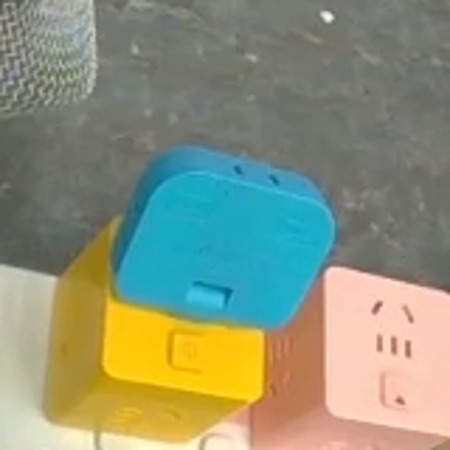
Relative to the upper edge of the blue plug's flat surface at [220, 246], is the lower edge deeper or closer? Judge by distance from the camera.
Deeper
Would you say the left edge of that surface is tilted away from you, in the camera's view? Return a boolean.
False
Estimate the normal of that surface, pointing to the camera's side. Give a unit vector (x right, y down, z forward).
[0.17, 0.56, -0.81]
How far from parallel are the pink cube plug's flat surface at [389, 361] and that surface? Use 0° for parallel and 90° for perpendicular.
60 degrees
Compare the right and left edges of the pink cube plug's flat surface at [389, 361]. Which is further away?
Right
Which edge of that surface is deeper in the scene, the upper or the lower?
Upper
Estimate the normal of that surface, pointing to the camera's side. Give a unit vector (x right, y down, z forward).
[0.42, -0.41, -0.81]
